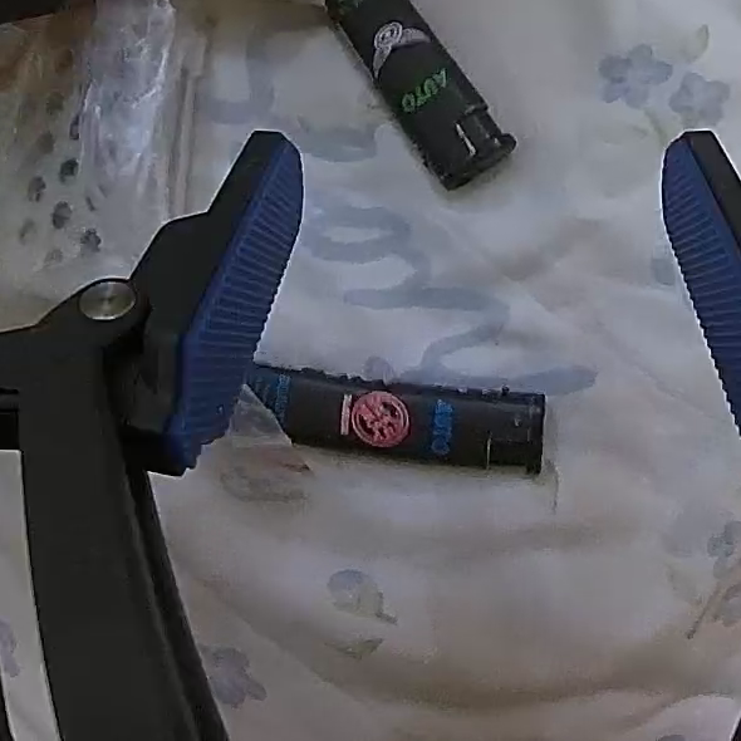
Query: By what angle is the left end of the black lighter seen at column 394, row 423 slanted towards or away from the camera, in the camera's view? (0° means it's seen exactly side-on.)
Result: Away from the camera by 11°
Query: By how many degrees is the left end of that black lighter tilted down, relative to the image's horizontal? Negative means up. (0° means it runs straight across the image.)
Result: -9
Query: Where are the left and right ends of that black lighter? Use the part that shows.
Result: column 244, row 393 and column 545, row 440
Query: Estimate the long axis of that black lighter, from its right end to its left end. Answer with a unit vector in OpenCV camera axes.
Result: (-0.96, -0.15, 0.22)
